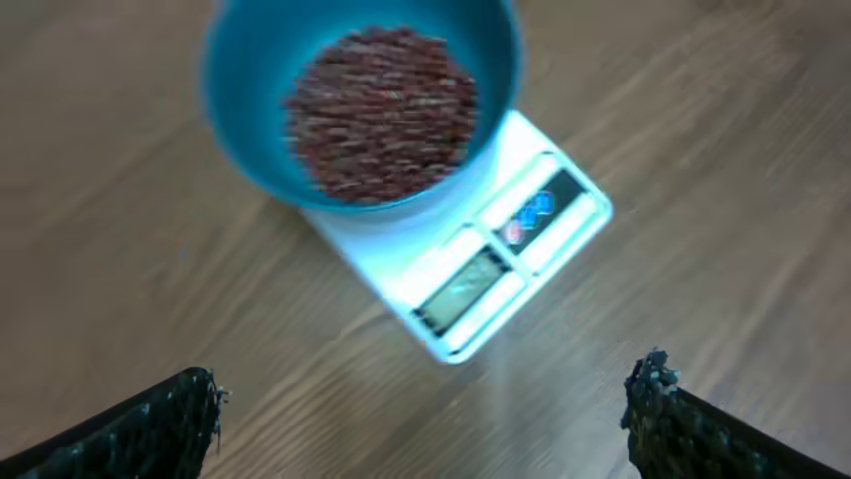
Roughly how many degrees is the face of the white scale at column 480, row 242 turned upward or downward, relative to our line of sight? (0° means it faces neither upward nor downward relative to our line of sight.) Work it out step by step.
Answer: Normal (right, down, forward): [0.02, -0.13, -0.99]
Result: Up by 7°
